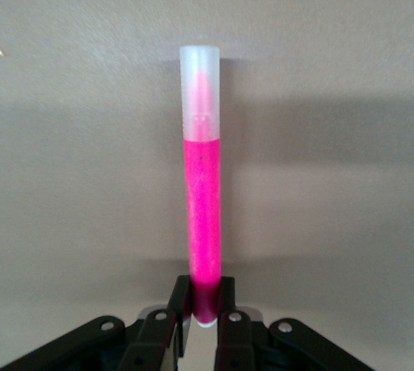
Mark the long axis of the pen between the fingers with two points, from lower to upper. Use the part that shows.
206,326 and 199,45
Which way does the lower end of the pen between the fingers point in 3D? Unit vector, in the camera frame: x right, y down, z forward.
(0.02, 0.95, 0.30)
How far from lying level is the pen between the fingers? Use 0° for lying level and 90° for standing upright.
0 degrees
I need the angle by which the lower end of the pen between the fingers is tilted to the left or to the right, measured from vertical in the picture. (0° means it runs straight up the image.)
to the right by 1 degree
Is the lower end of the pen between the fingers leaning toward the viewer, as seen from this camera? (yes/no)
no
